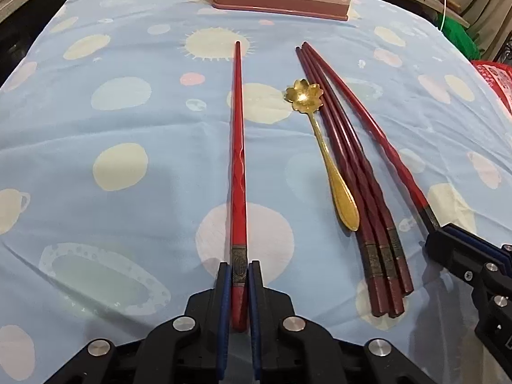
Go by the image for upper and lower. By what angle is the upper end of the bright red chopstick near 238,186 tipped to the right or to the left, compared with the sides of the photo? 0°.
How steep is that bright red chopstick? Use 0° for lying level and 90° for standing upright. 1°.
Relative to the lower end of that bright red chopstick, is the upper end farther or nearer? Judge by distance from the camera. Farther.
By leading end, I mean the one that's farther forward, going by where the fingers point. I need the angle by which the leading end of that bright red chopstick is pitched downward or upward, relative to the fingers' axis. 43° up.
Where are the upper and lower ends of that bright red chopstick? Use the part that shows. 237,41 and 238,331
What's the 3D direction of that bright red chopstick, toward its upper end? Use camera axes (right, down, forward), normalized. (-0.04, -0.84, 0.54)
